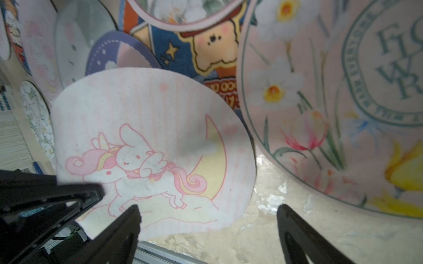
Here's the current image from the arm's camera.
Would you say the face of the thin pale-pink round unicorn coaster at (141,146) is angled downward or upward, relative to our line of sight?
Downward
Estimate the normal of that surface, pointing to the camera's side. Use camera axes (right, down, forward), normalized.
[0.13, 0.33, -0.94]
